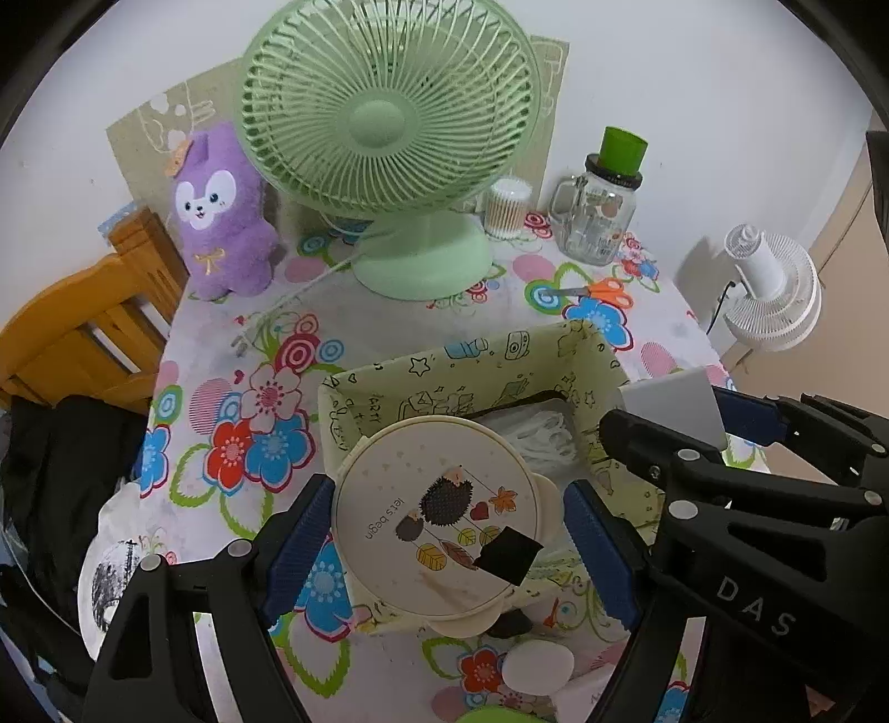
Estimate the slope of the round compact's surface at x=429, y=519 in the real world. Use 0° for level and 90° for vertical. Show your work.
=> Normal (right, down, forward): x=0.03, y=-0.44, z=-0.90
Up: x=0.02, y=-0.56, z=-0.83
Result: 8 degrees
